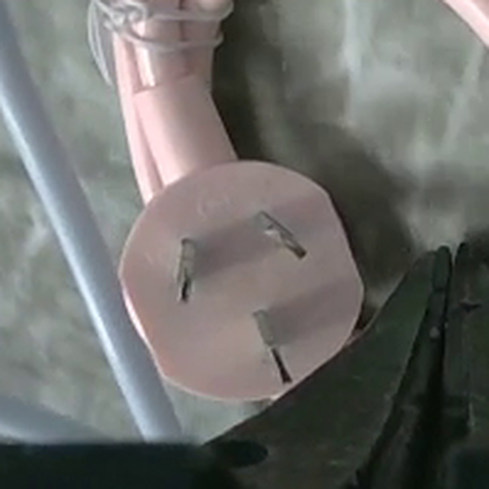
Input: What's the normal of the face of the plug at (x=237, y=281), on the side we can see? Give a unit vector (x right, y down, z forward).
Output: x=0.07, y=0.07, z=-1.00
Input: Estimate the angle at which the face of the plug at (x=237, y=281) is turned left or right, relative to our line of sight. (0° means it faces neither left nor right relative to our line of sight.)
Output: 4 deg right
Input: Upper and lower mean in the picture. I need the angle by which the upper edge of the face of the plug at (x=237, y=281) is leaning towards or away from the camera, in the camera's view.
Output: 6 deg towards the camera
